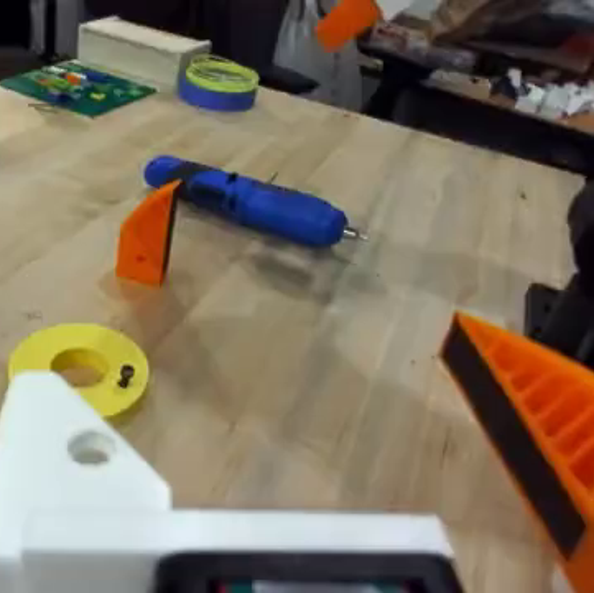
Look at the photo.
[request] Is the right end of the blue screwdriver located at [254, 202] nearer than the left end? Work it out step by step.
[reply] Ends: right [364, 243]; left [147, 163]
Axis, left to right (right, down, forward): [0.91, 0.38, -0.14]
Result: Yes.
